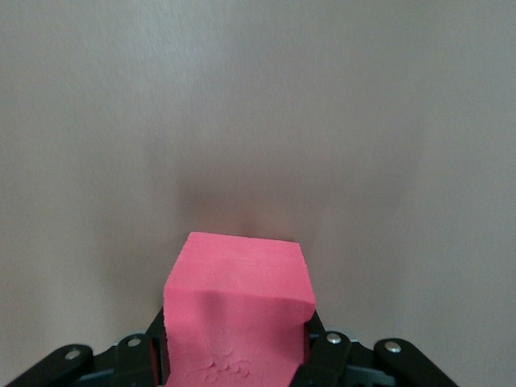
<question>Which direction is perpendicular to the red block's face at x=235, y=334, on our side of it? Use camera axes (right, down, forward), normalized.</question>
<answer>x=0.07, y=0.20, z=-0.98</answer>
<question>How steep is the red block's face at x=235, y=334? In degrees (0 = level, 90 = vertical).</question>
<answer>2 degrees</answer>
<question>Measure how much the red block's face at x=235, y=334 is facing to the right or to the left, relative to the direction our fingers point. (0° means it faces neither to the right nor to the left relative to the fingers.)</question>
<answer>4 degrees to the right</answer>
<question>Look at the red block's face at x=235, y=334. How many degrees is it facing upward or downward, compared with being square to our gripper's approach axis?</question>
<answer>5 degrees downward</answer>
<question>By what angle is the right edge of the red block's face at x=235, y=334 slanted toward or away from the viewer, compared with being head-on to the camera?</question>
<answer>1 degree away from the viewer</answer>
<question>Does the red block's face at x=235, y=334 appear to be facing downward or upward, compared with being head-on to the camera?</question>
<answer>Downward</answer>
